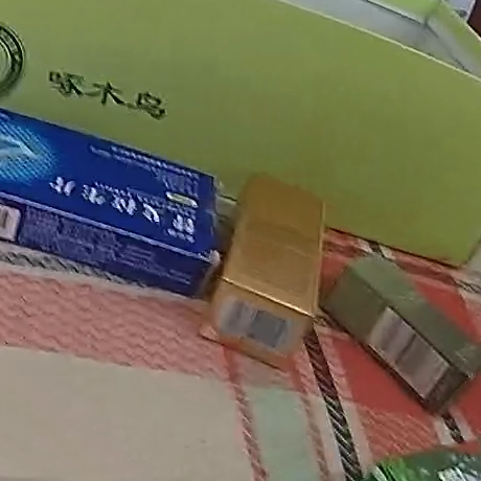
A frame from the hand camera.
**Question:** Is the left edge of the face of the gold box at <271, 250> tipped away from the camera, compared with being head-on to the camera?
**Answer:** No.

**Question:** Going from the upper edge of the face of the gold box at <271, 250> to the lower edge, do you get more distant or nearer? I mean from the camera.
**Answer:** Nearer.

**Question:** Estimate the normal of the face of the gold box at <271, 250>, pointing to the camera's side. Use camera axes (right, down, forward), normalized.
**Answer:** (0.35, -0.79, -0.50)

